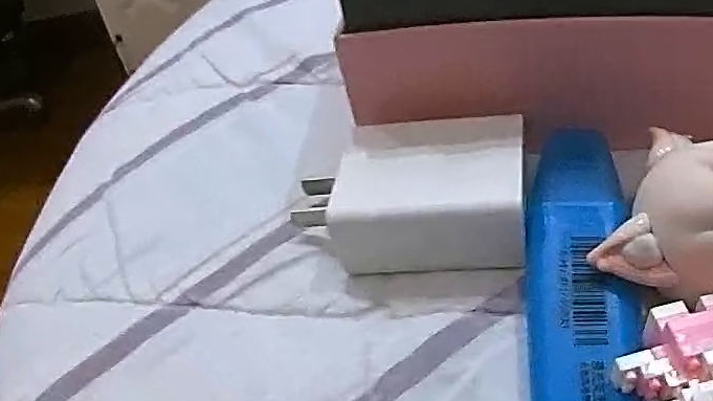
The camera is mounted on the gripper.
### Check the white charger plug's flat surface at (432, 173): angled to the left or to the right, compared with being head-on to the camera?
to the left

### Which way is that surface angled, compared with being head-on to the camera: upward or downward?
upward

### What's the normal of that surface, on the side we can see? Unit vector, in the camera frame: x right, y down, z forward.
[-0.25, -0.71, -0.66]

